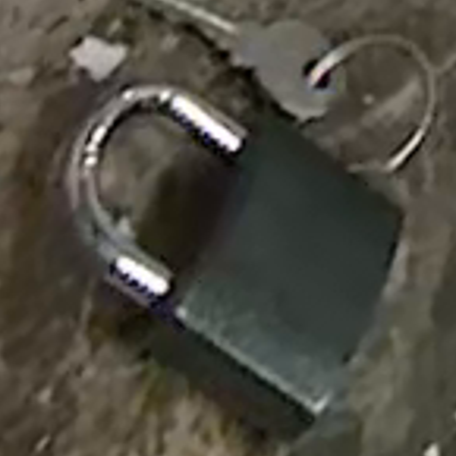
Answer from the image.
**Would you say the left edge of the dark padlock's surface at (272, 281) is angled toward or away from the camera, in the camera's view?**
toward the camera

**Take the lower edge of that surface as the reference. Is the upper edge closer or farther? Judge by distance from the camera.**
farther

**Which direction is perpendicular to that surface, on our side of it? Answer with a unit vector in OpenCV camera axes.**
[0.53, -0.32, -0.79]

